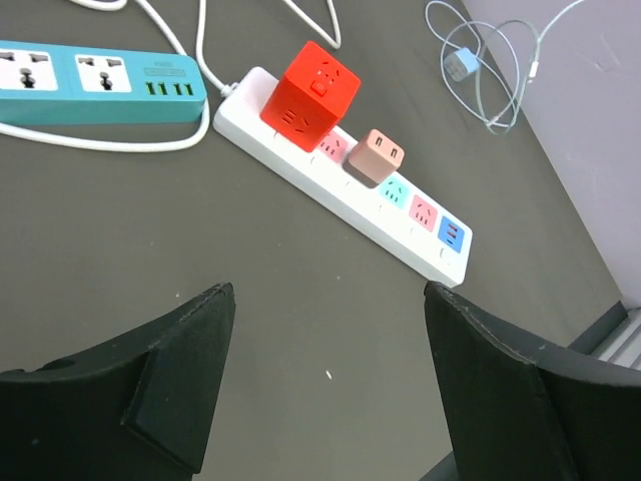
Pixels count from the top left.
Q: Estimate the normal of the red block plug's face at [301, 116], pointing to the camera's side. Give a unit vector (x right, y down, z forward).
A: [-0.33, 0.77, -0.54]
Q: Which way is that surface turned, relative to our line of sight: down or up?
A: Down.
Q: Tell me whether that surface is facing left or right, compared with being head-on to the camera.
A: Left.
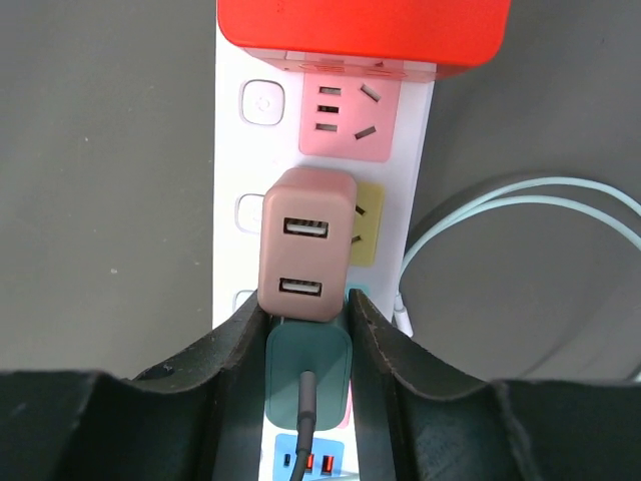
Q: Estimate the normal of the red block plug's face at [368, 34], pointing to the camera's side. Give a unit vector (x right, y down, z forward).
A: [-0.09, 0.38, -0.92]
